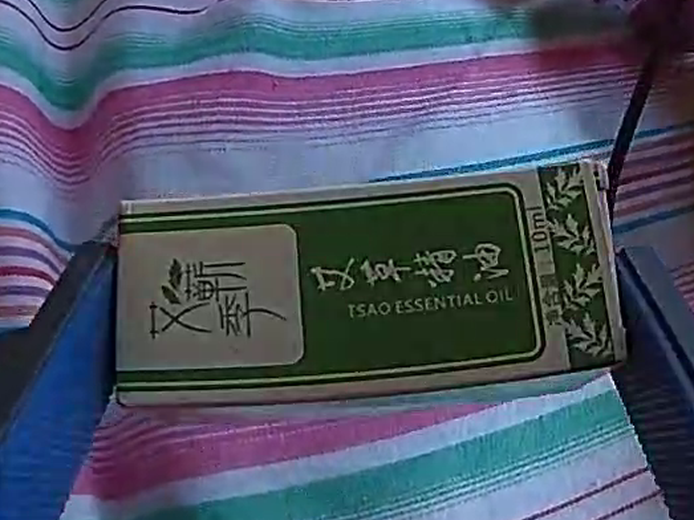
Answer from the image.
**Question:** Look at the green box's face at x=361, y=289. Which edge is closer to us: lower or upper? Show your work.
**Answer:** Normal (right, down, forward): x=-0.06, y=-0.27, z=-0.96
Result: the lower edge

